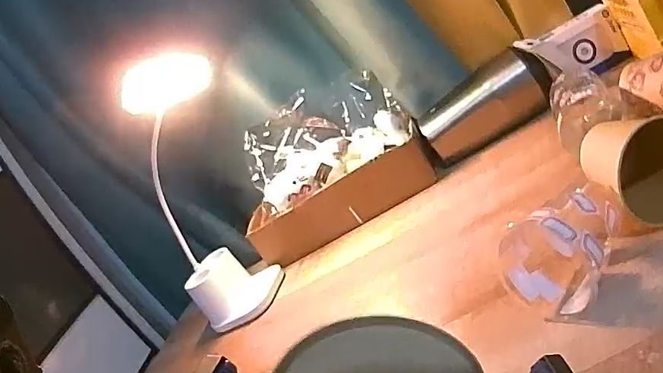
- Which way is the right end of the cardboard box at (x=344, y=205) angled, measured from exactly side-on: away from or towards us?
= Towards us.
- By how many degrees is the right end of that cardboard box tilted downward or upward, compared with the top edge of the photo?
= 30° upward.
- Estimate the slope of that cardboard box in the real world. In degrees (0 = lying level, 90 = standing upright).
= 2°.
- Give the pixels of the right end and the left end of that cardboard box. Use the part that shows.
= (x=432, y=156) and (x=257, y=255)
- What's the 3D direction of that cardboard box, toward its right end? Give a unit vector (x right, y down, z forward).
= x=0.82, y=-0.48, z=-0.30
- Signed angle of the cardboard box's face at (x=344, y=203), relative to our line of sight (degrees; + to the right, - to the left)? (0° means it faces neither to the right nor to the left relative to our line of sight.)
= -5
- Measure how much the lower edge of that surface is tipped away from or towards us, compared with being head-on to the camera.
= 26° away from us.
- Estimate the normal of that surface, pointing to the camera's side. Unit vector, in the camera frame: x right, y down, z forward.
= x=-0.10, y=0.40, z=-0.91
